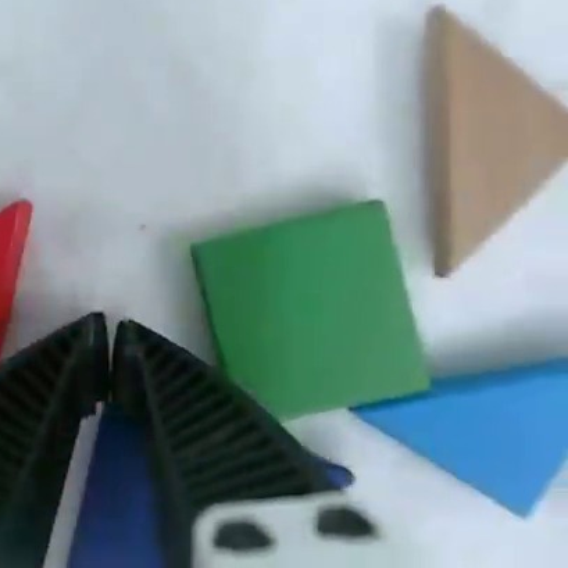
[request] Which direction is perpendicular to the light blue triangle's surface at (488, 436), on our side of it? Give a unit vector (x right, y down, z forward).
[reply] [0.18, 0.18, -0.97]
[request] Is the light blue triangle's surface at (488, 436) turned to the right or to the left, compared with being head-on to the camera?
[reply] right
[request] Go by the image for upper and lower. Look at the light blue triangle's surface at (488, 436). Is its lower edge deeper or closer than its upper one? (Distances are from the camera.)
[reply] deeper
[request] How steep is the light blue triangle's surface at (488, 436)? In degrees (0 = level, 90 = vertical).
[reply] 3°
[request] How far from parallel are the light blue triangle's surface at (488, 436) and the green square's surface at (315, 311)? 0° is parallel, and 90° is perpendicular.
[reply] 3°
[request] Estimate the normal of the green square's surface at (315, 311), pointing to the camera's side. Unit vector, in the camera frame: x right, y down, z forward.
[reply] [0.17, 0.13, -0.98]
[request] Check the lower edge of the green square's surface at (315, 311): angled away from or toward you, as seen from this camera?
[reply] away
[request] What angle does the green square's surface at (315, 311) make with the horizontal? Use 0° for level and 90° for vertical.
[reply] 1°
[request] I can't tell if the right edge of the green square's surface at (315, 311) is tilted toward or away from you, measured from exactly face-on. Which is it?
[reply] away
